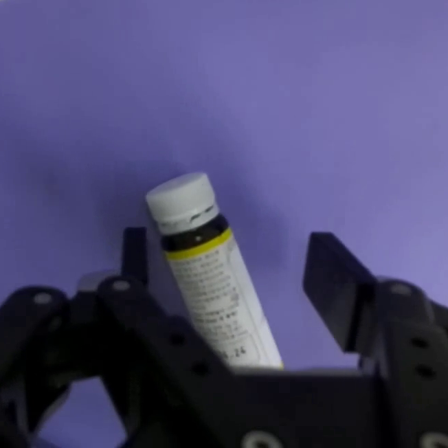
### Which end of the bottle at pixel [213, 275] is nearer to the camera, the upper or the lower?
the upper end

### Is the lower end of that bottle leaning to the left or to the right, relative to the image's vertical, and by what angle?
24° to the right

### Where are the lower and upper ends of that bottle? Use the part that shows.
[259, 378] and [170, 180]

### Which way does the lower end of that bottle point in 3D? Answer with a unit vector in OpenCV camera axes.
(0.39, 0.89, 0.24)

